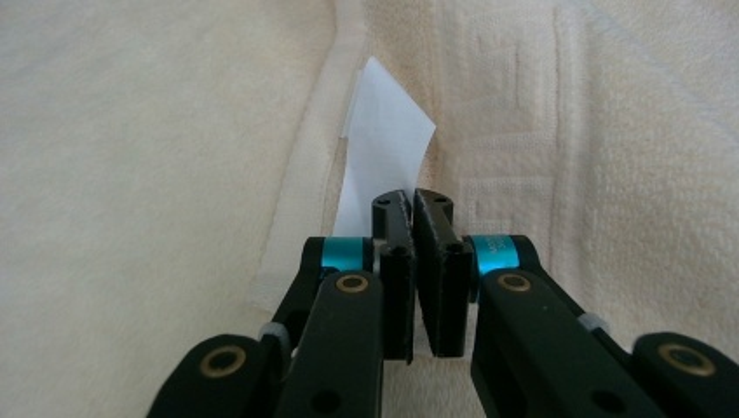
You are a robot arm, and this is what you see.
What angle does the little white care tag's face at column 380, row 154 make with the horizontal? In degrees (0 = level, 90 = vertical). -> 7 degrees.
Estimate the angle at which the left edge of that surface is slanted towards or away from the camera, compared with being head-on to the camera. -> Away by 2 degrees.
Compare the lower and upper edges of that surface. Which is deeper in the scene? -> Upper.
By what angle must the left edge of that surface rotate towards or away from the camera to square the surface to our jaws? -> Turn it towards the camera by 4 degrees.
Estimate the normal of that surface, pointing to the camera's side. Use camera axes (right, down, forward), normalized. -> x=-0.06, y=-0.32, z=-0.95
